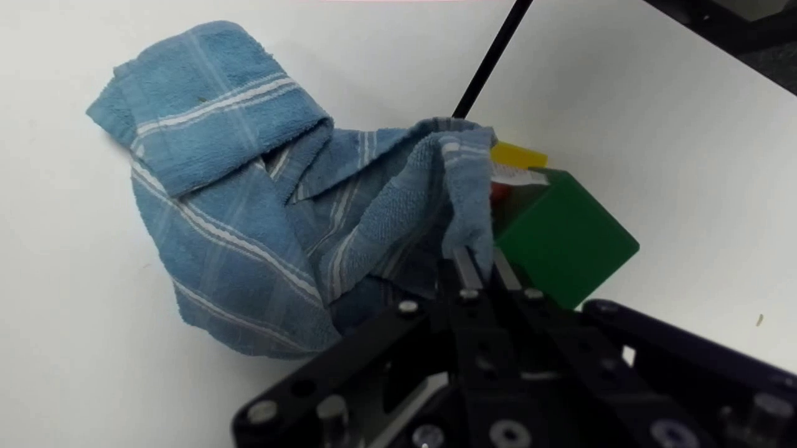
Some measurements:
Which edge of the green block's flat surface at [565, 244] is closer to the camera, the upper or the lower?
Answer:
Upper
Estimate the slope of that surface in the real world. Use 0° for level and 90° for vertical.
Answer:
3 degrees
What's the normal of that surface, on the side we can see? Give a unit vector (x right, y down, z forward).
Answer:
(0.02, 0.22, -0.98)
